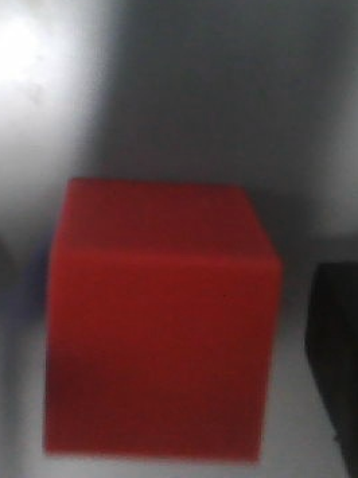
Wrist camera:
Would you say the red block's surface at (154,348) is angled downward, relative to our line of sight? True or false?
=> True.
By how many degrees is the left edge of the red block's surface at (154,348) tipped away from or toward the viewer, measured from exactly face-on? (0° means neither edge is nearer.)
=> 1 degree toward the viewer.
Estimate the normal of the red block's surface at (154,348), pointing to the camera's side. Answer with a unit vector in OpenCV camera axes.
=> [0.05, 0.34, -0.94]
